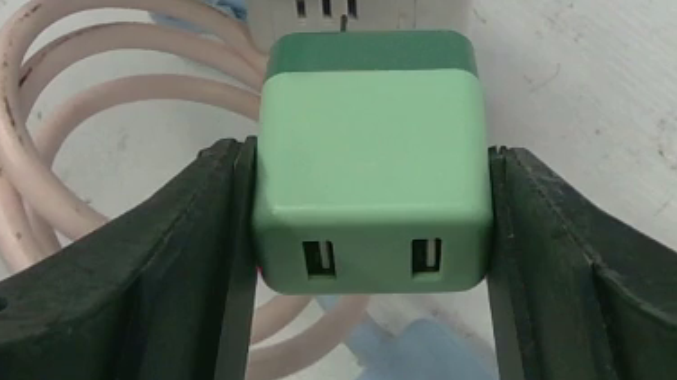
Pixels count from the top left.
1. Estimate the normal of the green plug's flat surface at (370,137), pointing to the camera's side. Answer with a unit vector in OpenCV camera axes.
x=-0.06, y=-0.44, z=-0.90
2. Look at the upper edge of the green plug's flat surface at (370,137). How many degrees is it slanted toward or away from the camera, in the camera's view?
30° away.
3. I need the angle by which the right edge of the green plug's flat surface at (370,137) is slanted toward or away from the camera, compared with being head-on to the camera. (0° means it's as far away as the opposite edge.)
2° toward.
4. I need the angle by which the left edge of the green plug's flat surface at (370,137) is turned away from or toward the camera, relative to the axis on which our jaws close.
1° away.
